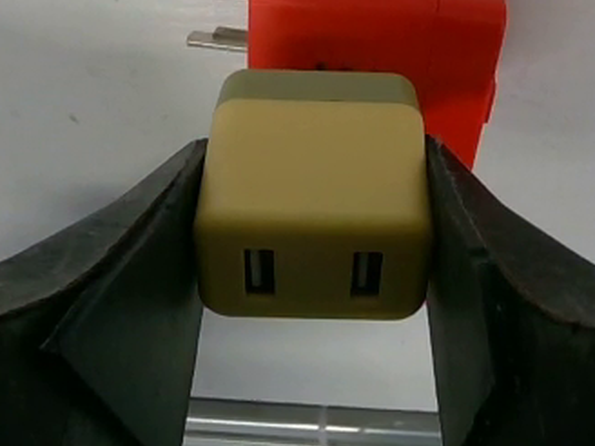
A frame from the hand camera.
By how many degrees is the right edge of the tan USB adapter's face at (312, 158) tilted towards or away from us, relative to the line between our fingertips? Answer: 4° away
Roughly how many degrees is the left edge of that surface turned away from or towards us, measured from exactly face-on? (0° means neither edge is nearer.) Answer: 3° towards
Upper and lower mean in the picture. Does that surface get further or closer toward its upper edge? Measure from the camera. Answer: further
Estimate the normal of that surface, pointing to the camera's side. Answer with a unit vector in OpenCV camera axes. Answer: (0.02, -0.62, -0.78)
